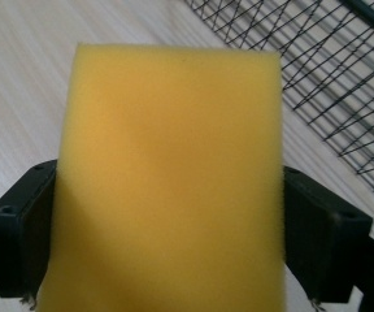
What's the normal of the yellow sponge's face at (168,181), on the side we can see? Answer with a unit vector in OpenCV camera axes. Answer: x=0.14, y=-0.17, z=-0.98
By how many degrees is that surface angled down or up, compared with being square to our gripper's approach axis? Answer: Up by 28 deg.
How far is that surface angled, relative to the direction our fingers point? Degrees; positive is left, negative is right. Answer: 4
